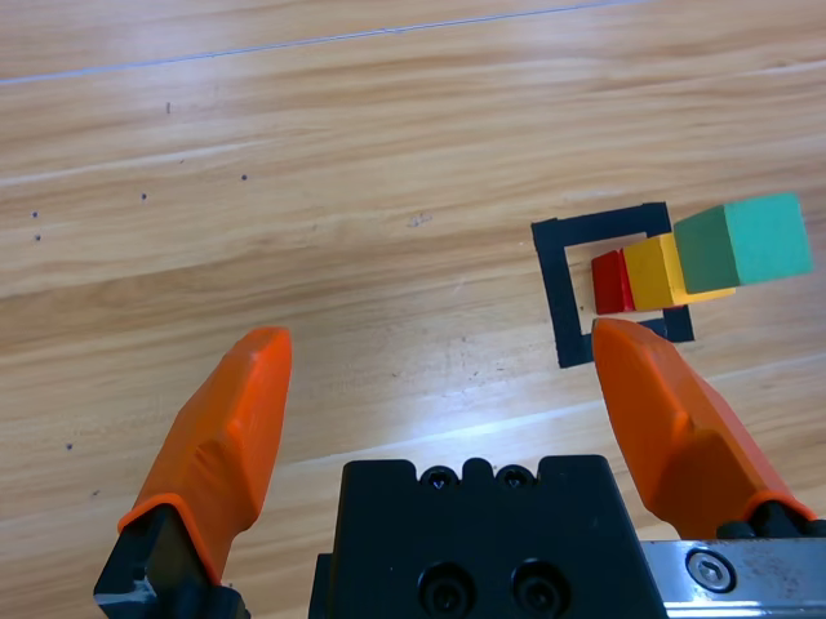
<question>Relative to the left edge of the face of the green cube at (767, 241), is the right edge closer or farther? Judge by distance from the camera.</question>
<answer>Farther</answer>
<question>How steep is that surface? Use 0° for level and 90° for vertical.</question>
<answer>1°</answer>
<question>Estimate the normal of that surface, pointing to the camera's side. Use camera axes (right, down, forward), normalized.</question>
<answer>(0.08, -0.06, -0.99)</answer>
